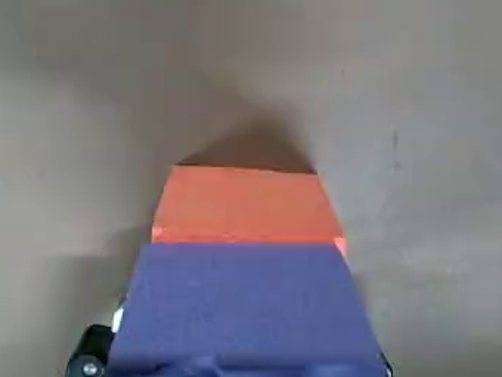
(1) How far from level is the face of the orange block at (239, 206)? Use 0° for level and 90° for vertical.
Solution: 89 deg
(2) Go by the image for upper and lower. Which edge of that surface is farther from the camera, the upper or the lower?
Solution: the upper edge
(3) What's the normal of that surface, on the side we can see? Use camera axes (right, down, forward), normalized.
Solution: [0.07, -0.93, -0.36]
